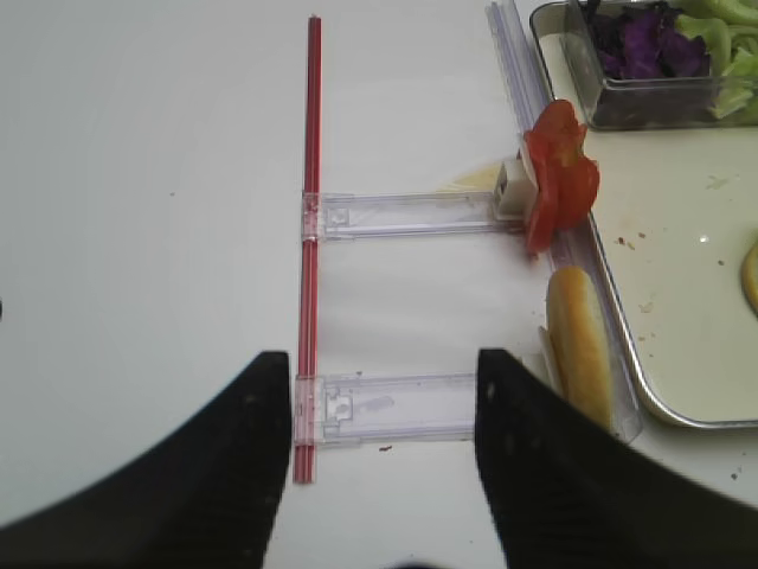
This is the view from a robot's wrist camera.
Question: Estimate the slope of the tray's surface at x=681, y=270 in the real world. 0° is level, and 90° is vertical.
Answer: 0°

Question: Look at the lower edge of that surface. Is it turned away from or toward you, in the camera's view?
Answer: toward

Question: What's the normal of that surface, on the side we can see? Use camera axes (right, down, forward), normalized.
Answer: (-0.01, -0.50, -0.86)

